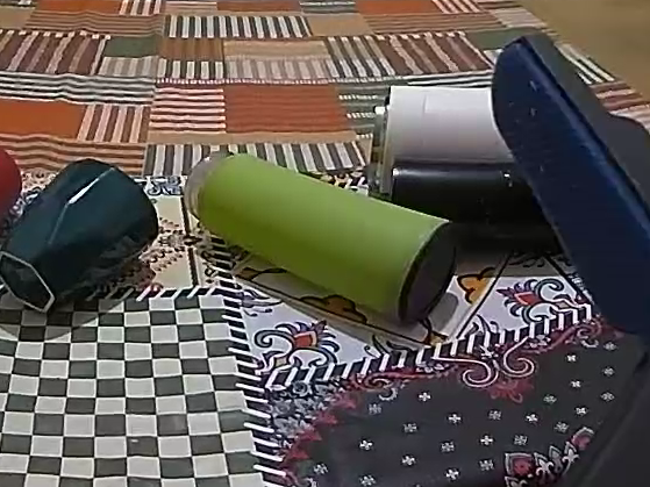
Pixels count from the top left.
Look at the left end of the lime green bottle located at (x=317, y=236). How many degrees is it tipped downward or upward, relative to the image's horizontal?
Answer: Up by 23 degrees
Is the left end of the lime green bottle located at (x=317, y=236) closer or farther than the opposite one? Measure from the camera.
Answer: Farther
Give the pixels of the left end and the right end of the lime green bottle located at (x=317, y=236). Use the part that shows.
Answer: (x=187, y=177) and (x=448, y=287)
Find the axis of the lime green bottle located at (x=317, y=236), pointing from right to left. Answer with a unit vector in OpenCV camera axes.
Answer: x=-0.79, y=-0.37, z=0.49
